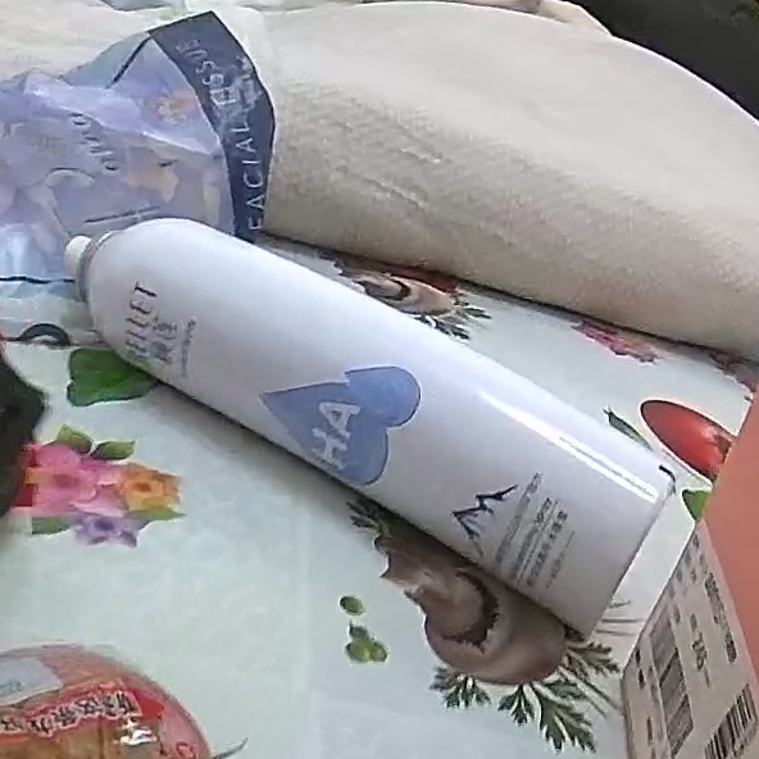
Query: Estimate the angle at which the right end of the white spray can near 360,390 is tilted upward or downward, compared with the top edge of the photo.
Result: 29° downward
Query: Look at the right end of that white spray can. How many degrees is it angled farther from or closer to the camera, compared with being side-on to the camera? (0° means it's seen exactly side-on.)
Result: 22° closer to the camera
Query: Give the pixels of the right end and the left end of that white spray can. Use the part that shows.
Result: 634,561 and 69,246
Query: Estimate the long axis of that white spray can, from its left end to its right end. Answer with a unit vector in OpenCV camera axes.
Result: [0.84, 0.44, -0.33]
